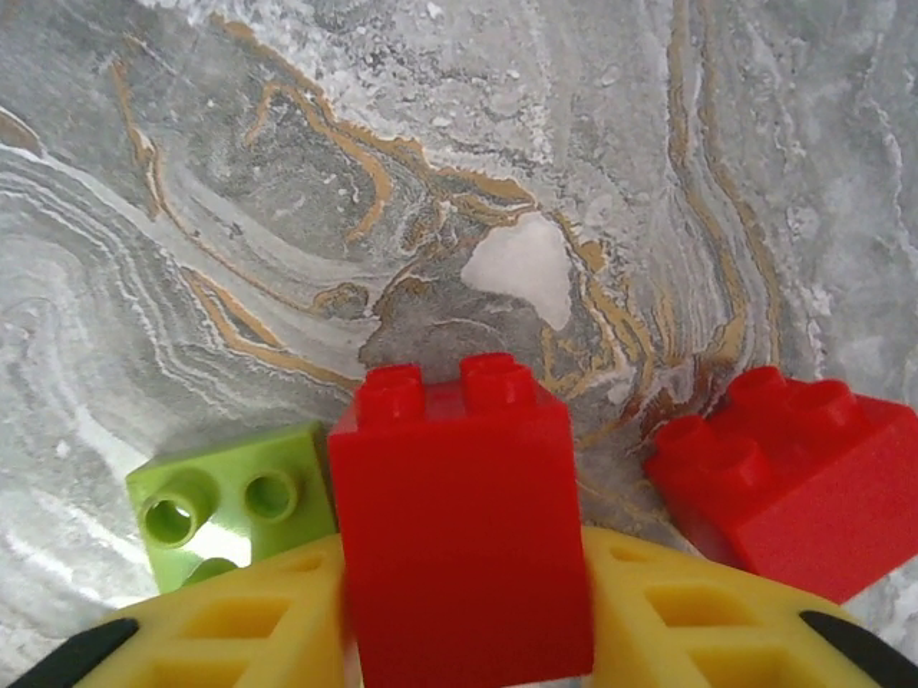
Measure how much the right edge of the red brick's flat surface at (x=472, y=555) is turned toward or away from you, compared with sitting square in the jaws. 4 degrees away from me
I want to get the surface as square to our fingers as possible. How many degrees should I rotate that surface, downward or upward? turn it 20 degrees downward
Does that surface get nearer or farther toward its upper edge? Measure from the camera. nearer
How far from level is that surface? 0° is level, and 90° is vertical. 0 degrees
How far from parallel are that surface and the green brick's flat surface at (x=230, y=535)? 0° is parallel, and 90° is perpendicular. 4 degrees
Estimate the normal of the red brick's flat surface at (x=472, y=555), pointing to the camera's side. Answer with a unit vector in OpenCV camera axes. x=0.06, y=0.10, z=-0.99
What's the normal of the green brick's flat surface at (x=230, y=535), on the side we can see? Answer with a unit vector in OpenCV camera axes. x=0.02, y=0.03, z=-1.00
